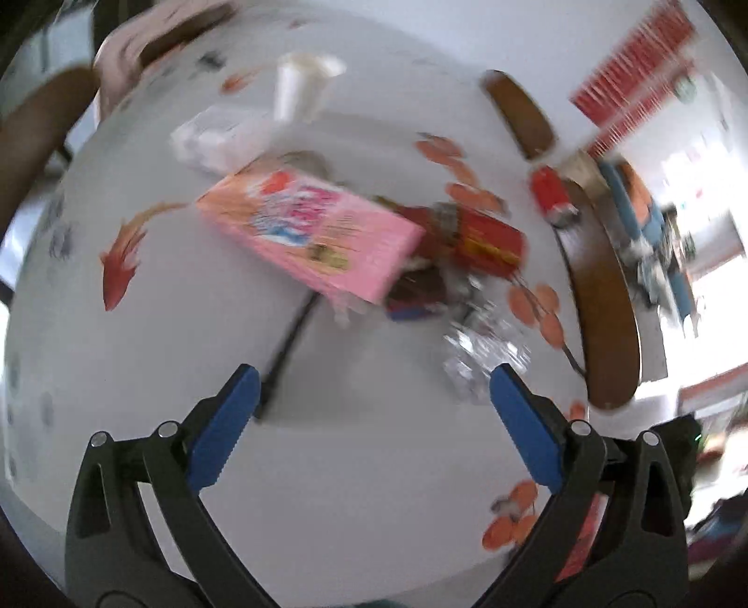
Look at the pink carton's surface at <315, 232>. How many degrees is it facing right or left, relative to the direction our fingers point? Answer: 12° right
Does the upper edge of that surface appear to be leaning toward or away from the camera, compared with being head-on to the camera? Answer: Away
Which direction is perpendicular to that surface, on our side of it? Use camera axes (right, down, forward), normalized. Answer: (0.16, -0.41, -0.90)
